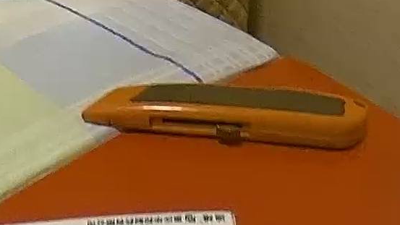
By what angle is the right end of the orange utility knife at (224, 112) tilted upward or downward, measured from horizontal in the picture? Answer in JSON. {"direction": "down", "degrees": 4}
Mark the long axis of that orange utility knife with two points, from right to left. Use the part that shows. (365, 129) and (82, 108)
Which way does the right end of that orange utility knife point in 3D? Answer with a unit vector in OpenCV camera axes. (1.00, 0.05, -0.03)
